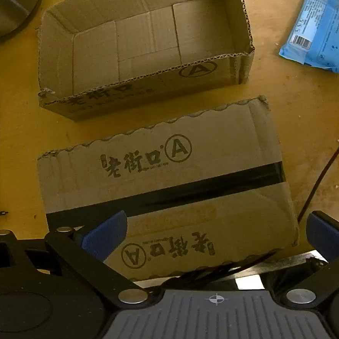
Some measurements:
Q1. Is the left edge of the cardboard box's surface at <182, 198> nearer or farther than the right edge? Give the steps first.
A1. Normal (right, down, forward): [-0.20, -0.02, -0.98]
Result: farther

